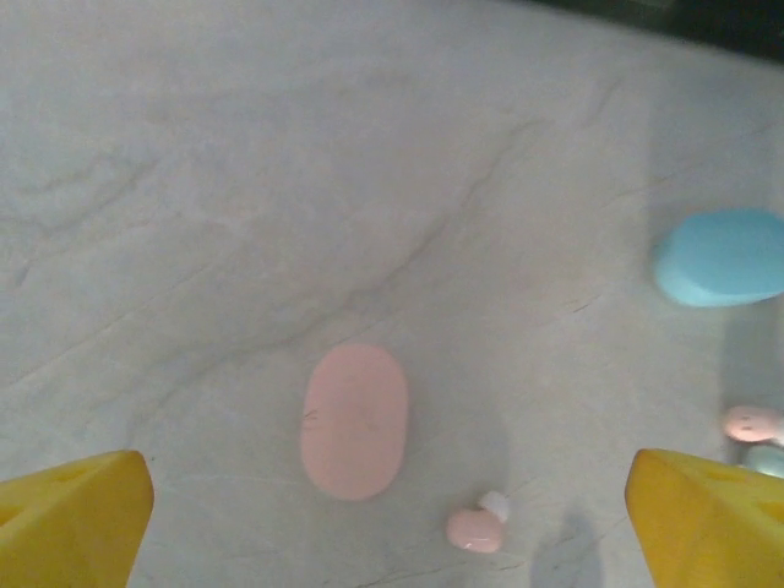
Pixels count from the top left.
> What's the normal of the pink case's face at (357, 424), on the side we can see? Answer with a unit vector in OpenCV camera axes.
x=0.03, y=-0.32, z=-0.95
